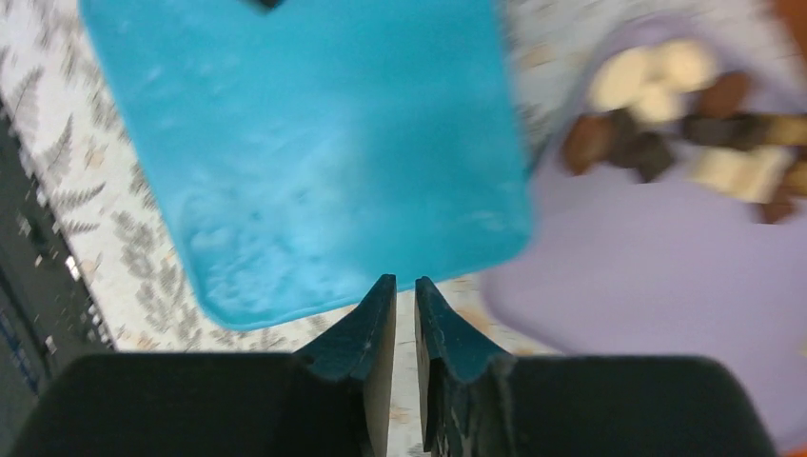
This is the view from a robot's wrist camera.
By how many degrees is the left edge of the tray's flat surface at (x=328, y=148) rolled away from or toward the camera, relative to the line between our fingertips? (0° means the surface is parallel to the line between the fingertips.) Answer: 6° toward the camera
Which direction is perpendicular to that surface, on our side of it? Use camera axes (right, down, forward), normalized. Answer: (0.08, 0.20, -0.98)
